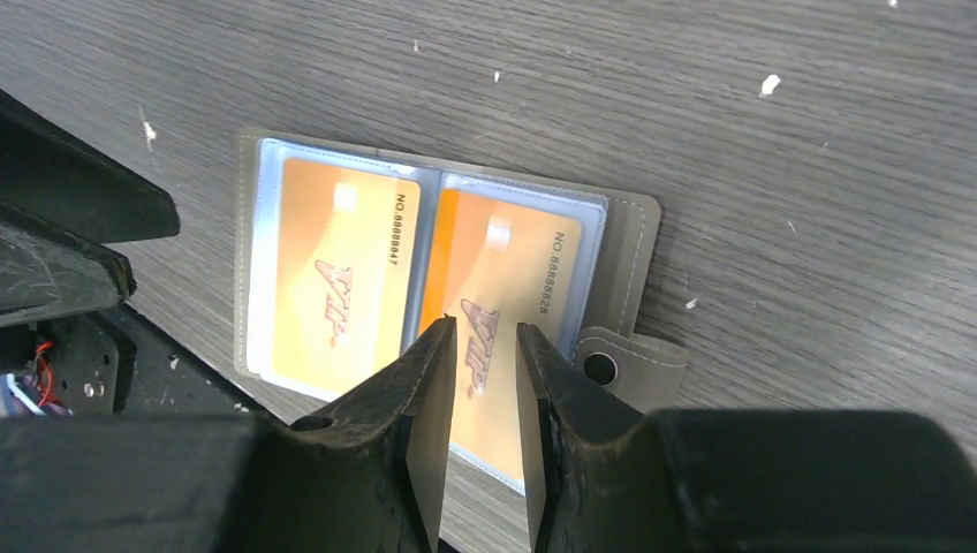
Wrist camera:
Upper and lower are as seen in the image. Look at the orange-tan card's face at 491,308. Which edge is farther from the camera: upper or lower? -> lower
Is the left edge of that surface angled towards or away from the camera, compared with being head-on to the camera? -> away
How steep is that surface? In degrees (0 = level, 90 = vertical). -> 1°
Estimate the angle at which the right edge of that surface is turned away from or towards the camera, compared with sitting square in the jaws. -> towards by 26°
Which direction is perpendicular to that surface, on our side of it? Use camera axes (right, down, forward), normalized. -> x=-0.45, y=0.14, z=-0.88
